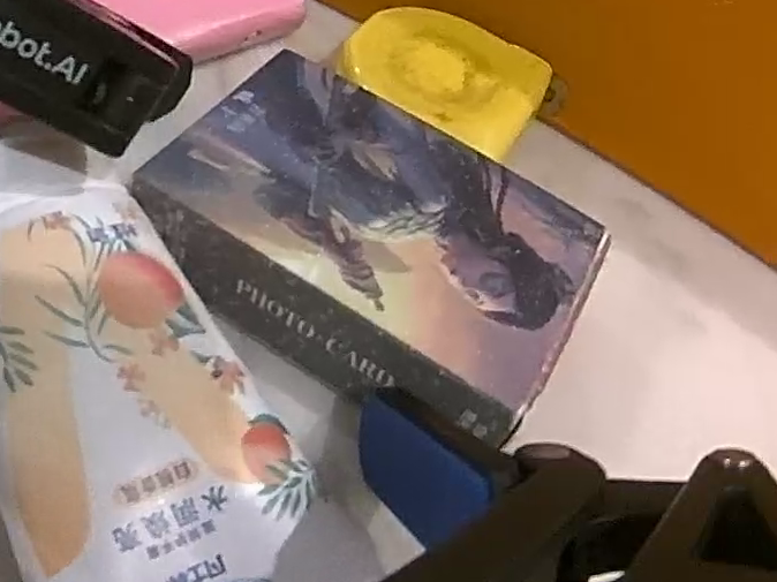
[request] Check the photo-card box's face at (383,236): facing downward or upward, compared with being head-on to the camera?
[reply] up
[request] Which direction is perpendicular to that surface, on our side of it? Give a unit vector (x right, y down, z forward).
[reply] (0.26, -0.60, -0.76)
